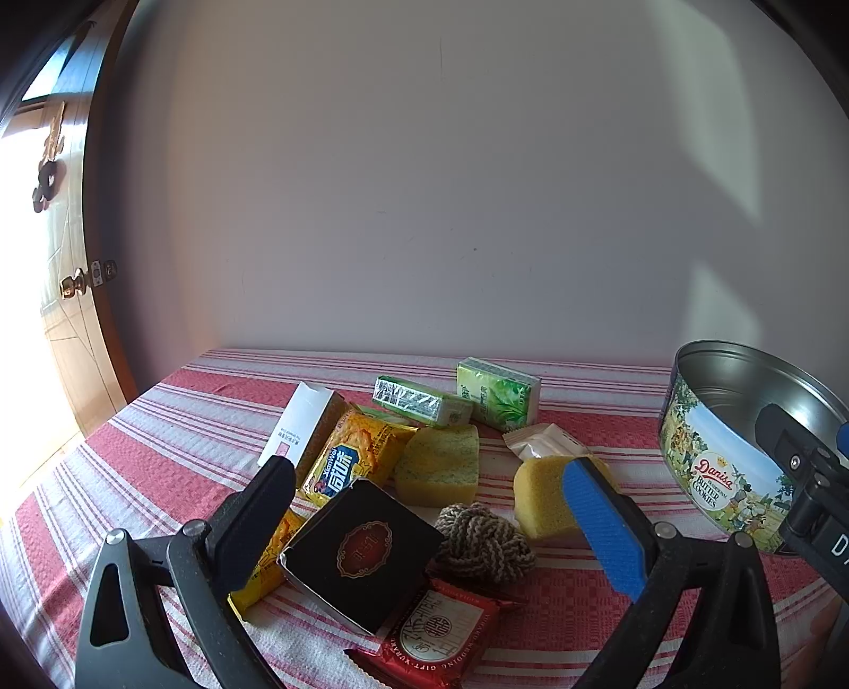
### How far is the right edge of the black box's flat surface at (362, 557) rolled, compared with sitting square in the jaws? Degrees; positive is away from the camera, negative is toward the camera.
19

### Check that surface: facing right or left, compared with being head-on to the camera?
right

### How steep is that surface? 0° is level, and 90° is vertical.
37 deg

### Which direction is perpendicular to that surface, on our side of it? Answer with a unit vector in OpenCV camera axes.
(0.34, -0.60, -0.73)

